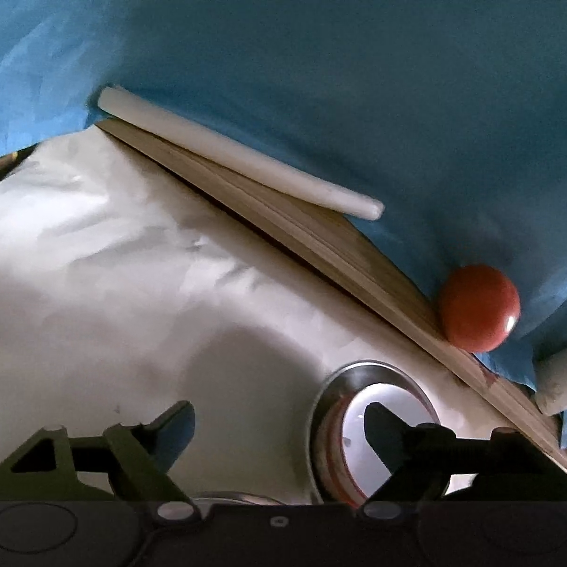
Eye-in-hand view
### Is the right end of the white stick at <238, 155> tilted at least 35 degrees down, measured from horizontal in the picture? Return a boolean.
False

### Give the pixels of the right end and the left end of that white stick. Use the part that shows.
<374, 225> and <96, 102>

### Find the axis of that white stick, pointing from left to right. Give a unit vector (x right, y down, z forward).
(0.88, 0.39, 0.27)

